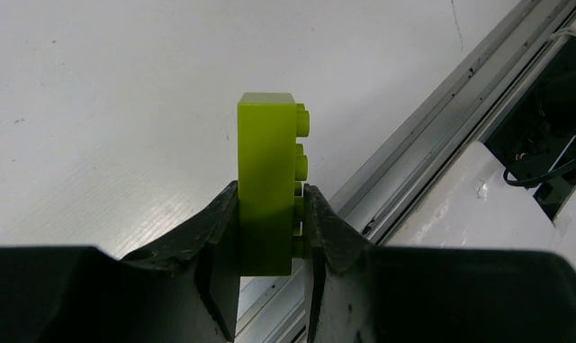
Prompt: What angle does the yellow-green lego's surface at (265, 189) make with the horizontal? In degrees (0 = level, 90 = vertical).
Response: 27°.

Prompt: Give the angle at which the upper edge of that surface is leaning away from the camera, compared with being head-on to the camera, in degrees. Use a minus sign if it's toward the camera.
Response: -20

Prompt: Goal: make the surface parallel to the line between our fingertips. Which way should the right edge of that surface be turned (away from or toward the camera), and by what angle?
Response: Turn it toward the camera by 2°.

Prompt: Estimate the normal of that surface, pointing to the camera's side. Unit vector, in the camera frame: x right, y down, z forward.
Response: (0.03, 0.30, -0.95)

